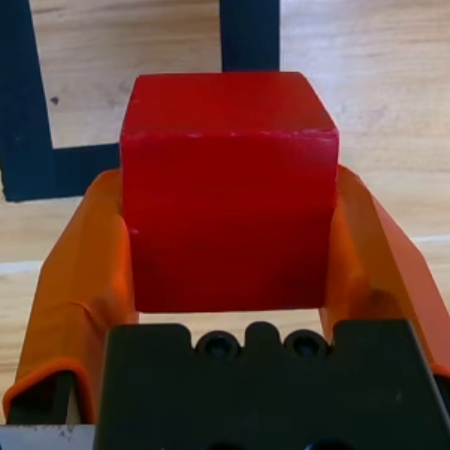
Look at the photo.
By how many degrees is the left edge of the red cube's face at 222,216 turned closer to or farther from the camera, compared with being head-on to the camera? 3 degrees closer
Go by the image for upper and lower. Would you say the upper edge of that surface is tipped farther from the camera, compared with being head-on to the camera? no
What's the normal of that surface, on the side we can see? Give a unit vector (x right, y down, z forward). x=0.05, y=0.54, z=-0.84
